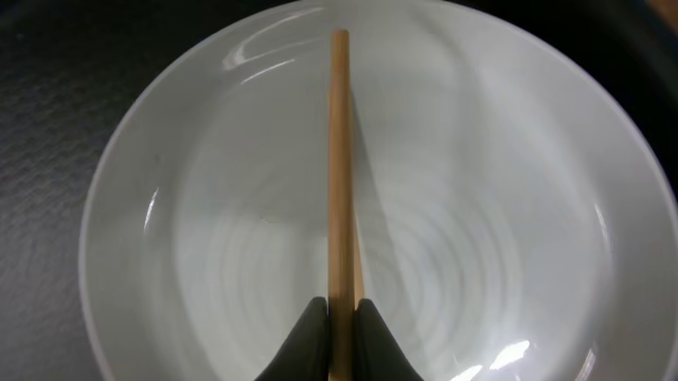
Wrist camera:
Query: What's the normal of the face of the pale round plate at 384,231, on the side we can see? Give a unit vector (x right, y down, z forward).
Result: x=-0.12, y=0.20, z=-0.97
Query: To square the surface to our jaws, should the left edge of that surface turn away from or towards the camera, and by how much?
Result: Turn it towards the camera by 7°
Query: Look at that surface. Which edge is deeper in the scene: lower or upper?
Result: Lower
